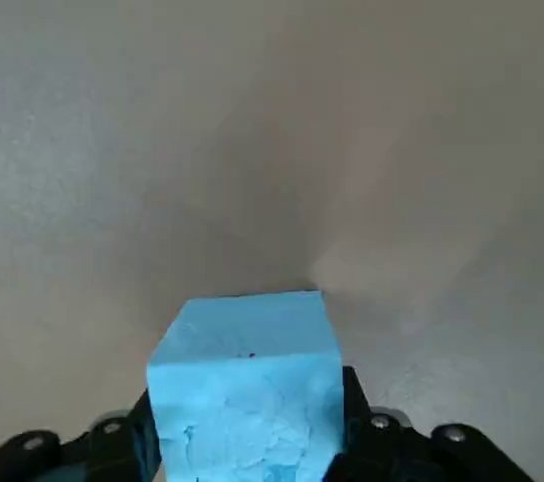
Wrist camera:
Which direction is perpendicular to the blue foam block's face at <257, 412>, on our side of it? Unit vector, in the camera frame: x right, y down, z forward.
(0.01, 0.11, -0.99)
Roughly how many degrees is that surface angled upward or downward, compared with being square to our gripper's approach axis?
0°
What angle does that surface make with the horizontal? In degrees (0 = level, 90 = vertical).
5°
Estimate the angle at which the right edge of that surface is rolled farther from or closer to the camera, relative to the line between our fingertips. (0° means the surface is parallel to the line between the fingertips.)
Farther by 2°
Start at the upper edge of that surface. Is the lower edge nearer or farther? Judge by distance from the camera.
Farther
